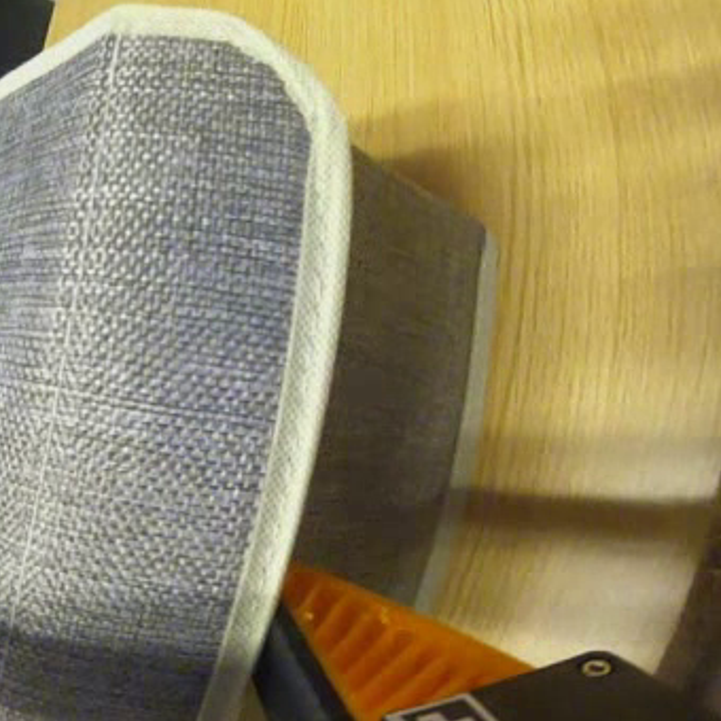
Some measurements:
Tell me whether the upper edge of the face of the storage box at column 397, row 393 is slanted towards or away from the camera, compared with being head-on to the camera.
towards
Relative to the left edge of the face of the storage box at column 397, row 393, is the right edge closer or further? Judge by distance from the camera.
further
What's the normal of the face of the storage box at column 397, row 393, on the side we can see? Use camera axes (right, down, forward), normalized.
(0.87, 0.07, -0.48)
